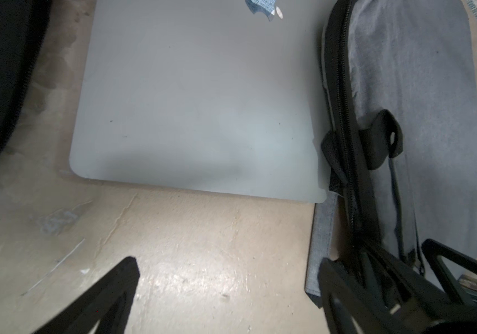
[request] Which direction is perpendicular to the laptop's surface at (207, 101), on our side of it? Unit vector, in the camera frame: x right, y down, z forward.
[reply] [0.43, 0.03, -0.90]
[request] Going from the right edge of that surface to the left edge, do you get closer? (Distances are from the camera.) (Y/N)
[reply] Y
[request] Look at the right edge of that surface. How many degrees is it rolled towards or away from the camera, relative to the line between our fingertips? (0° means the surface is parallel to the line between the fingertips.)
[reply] Away by 24°.
